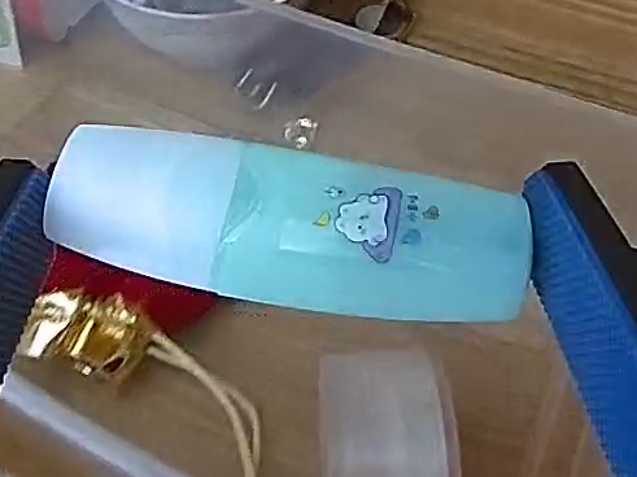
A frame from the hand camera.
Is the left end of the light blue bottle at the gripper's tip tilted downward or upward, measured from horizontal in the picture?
upward

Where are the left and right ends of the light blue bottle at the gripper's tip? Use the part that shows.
<51, 178> and <530, 266>

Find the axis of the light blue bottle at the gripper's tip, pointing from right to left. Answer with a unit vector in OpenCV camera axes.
x=-0.98, y=-0.18, z=-0.02

